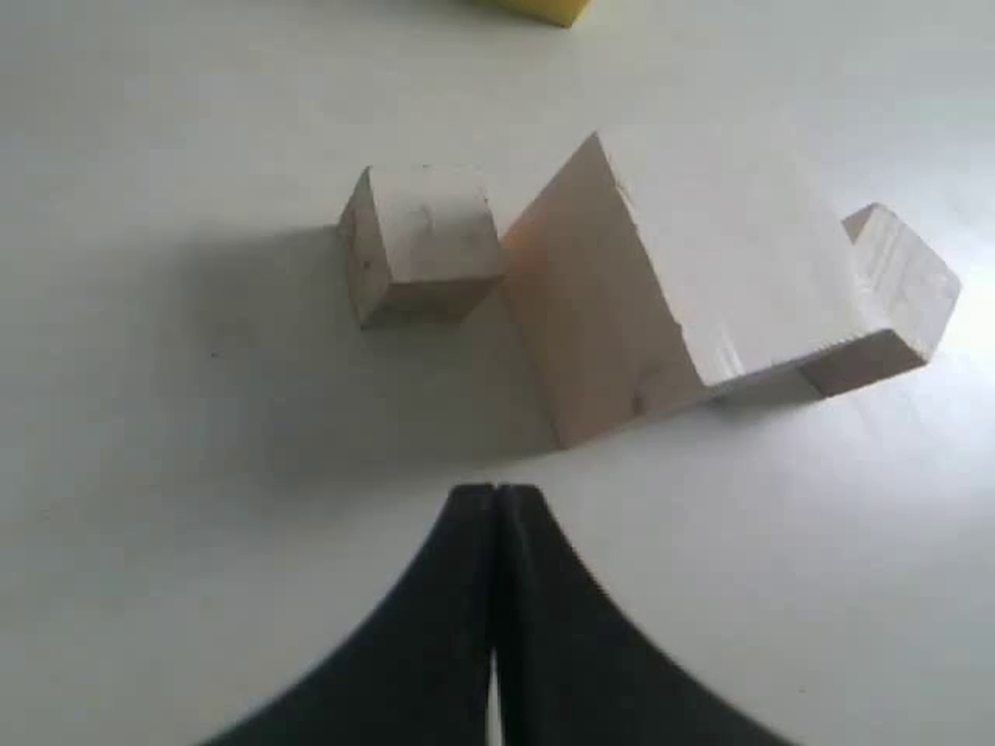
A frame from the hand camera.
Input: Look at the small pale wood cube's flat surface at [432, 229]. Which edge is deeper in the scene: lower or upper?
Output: upper
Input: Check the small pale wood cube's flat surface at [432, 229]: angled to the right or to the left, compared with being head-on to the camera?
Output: right
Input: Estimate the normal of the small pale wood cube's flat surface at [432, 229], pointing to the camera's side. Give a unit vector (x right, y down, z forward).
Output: x=0.38, y=-0.30, z=-0.88
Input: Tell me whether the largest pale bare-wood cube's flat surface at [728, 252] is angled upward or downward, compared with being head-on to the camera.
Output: up
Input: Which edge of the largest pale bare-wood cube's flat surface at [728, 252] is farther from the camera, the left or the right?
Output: right
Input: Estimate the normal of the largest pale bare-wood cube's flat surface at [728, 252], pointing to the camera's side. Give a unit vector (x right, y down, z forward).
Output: x=0.38, y=-0.31, z=-0.87
